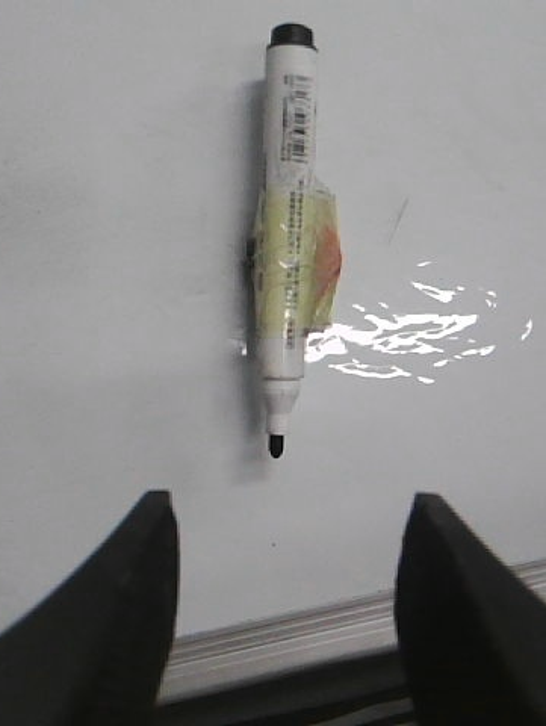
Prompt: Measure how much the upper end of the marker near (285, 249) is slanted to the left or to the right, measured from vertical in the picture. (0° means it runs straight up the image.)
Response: to the right by 2 degrees

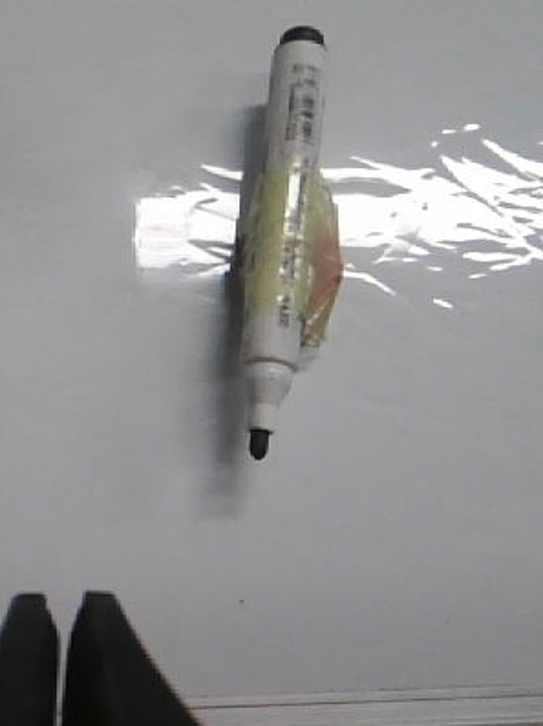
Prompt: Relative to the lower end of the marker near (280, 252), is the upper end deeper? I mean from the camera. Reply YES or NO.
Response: YES

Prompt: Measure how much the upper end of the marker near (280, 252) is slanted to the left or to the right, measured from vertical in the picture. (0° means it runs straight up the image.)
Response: to the right by 6 degrees

